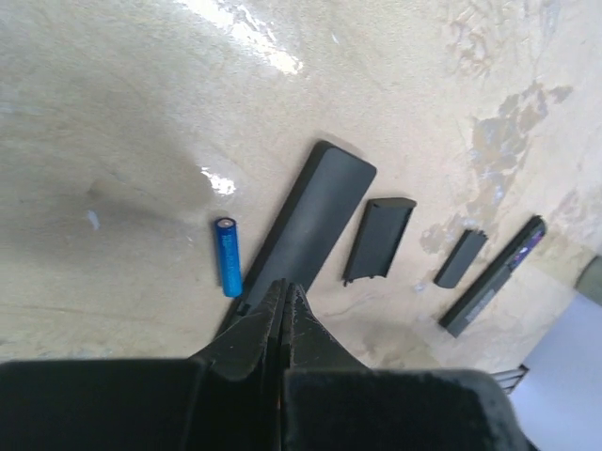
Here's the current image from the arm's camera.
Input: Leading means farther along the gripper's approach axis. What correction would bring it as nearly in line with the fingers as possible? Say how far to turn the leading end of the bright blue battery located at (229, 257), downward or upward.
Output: Turn it 72 deg down.
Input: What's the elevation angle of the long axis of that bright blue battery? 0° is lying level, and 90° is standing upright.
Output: 3 deg.
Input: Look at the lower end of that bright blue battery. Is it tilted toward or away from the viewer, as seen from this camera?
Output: Away.
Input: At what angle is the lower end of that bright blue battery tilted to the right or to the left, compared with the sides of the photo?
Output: 6 deg right.
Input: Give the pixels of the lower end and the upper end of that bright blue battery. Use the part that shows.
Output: (233, 297) and (225, 218)
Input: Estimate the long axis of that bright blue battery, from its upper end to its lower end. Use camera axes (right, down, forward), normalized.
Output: [-0.01, 0.86, 0.50]
